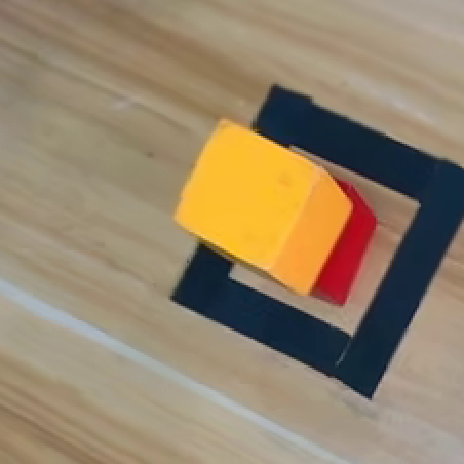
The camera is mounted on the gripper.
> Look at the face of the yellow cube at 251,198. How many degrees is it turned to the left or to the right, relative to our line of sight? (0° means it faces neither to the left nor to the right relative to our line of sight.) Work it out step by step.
Normal (right, down, forward): [-0.37, -0.27, -0.89]
Result: left by 21 deg
